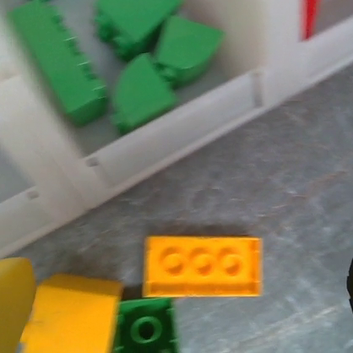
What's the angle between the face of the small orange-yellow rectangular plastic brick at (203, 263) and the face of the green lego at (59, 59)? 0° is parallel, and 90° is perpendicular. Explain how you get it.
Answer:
Normal (right, down, forward): (0.11, -0.10, -0.99)
Other normal: (0.08, -0.08, -0.99)
Result: 2°
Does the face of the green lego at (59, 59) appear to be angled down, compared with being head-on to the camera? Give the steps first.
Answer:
Normal (right, down, forward): (0.08, -0.08, -0.99)
Result: no
